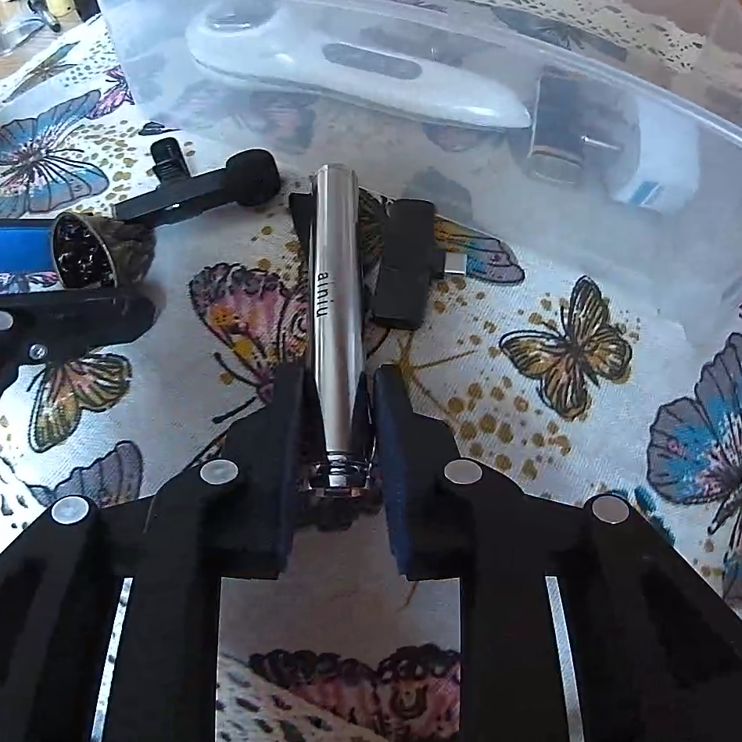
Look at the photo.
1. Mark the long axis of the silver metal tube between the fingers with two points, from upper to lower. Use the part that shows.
x=330, y=164 and x=346, y=495
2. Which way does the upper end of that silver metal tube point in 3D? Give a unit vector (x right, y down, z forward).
[-0.07, -0.93, 0.36]
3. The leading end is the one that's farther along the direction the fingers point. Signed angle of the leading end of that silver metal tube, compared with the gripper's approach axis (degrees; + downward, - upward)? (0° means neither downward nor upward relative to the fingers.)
-41
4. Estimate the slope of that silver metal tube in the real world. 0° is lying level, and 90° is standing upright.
3°
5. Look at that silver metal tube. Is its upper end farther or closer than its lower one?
farther
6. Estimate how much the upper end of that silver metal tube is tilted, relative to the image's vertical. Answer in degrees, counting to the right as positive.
-3
